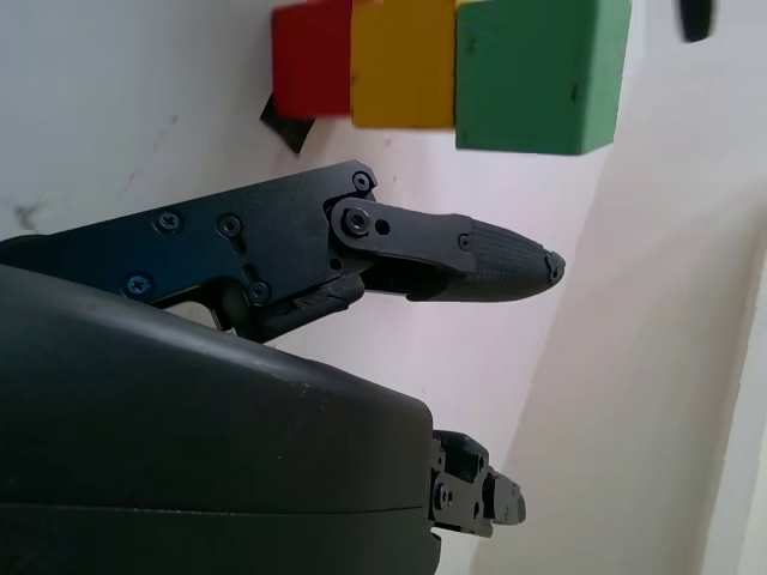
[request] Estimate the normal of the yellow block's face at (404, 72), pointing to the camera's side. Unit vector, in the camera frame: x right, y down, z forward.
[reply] [-0.58, 0.30, -0.76]
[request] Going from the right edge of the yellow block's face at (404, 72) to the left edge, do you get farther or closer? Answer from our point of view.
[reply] Farther
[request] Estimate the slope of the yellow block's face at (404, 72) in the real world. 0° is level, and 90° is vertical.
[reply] 90°
